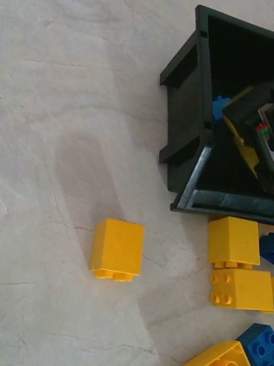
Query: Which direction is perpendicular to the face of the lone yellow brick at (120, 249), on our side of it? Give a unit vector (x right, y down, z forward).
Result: x=0.38, y=-0.28, z=-0.88
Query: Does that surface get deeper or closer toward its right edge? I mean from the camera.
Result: deeper
